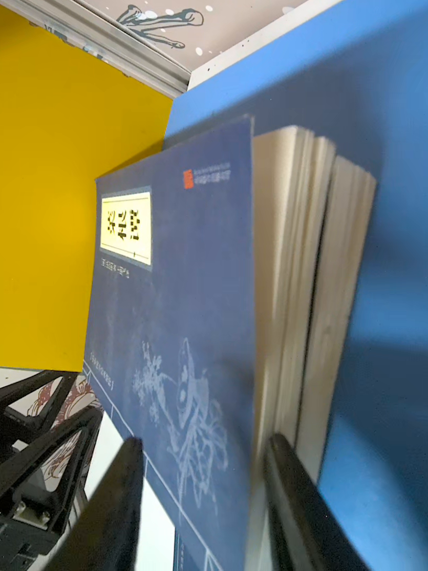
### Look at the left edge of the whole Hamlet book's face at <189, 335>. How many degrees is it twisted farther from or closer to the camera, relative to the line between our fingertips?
61 degrees farther

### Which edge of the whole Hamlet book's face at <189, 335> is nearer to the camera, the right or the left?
right

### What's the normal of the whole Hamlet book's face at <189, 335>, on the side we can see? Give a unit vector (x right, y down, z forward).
[-0.86, 0.01, -0.52]

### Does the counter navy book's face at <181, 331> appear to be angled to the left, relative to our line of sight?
yes

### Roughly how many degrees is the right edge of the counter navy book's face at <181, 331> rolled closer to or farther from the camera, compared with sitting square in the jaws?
61 degrees closer

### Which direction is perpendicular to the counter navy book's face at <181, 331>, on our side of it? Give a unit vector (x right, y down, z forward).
[-0.86, 0.00, -0.52]

